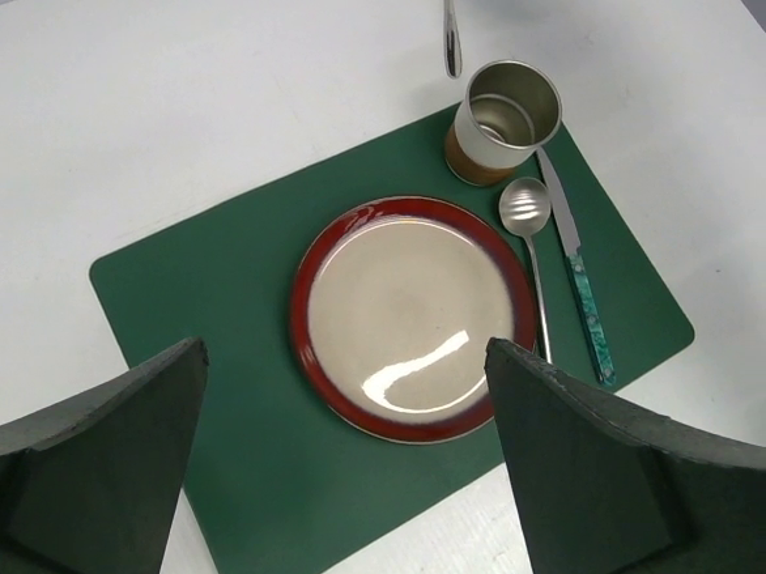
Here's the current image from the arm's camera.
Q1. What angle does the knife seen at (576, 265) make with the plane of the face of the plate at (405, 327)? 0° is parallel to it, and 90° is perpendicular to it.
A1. 2 degrees

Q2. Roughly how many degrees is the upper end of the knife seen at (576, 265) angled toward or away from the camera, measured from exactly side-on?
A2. Away by 12 degrees

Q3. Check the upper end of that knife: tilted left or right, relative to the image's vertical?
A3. Left

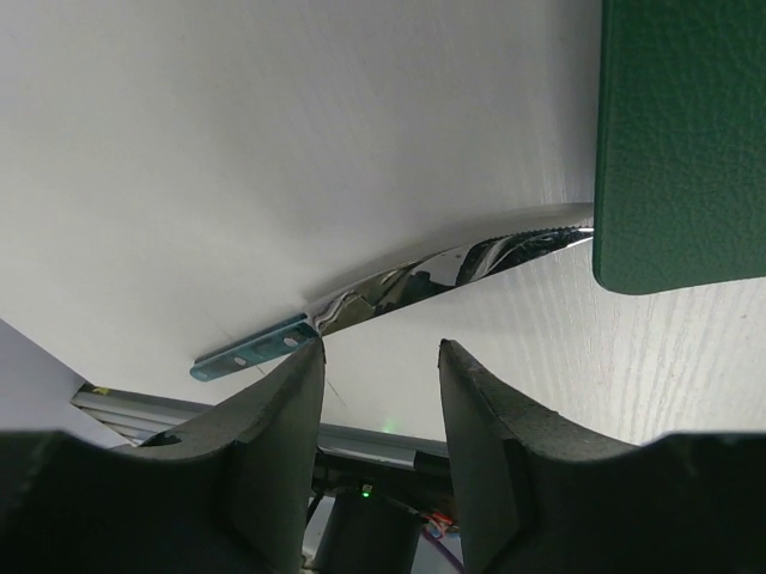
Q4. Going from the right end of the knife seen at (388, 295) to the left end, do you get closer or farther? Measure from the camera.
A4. Farther

